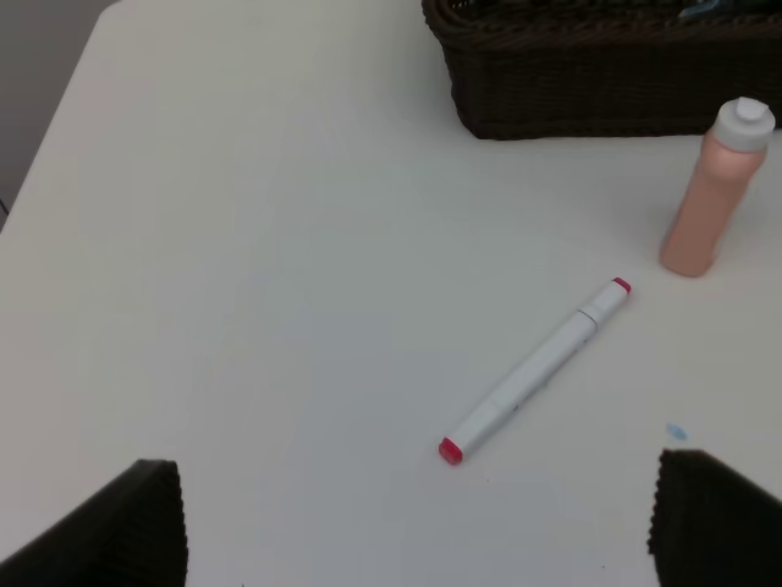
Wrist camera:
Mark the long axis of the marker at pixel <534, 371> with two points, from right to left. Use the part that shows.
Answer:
<628, 283> and <443, 457>
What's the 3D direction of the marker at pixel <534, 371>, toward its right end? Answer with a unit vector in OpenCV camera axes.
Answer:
[0.72, -0.57, 0.40]
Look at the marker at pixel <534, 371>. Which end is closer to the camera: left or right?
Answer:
The left end.
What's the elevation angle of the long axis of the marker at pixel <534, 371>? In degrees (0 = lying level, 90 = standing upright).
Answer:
1°.
